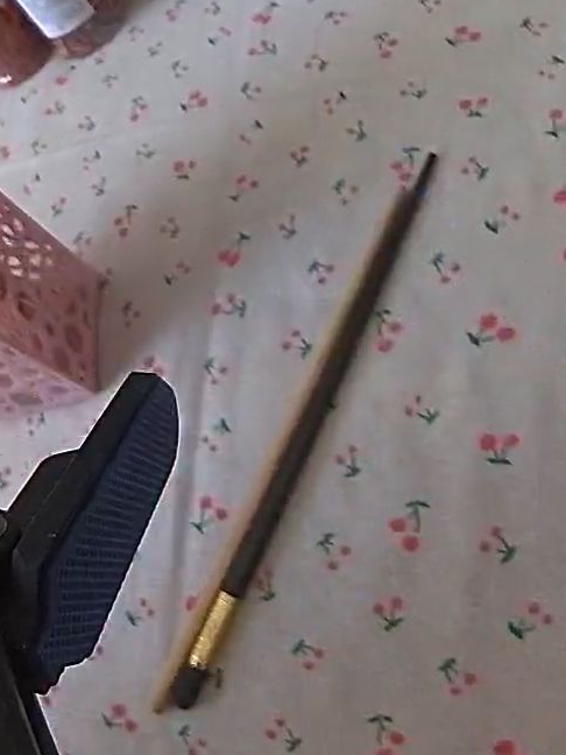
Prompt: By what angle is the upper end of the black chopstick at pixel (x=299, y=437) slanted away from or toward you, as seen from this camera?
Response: away from me by 6°

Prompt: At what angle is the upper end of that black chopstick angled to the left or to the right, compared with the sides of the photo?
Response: to the right by 25°

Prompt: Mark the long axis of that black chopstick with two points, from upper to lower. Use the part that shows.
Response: (x=429, y=151) and (x=170, y=717)

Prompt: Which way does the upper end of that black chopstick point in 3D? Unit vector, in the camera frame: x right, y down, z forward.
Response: [0.43, -0.89, 0.15]

